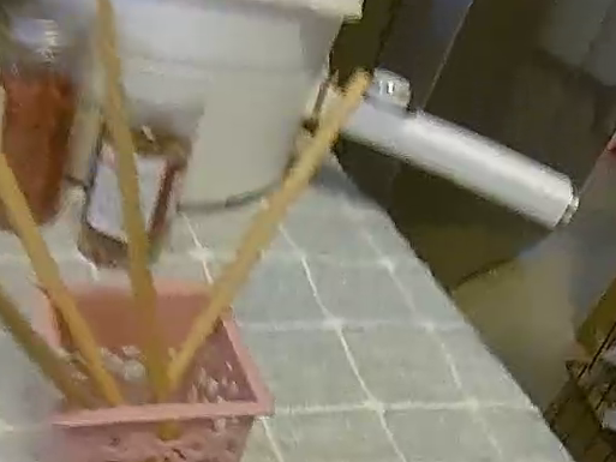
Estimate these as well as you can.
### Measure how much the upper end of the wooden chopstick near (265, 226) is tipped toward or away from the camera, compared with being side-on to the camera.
away from the camera by 6°

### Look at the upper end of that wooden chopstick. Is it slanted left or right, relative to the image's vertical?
right

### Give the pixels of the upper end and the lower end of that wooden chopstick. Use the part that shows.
(368, 71) and (167, 386)

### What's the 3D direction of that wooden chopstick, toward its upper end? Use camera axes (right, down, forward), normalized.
x=0.52, y=-0.84, z=0.12

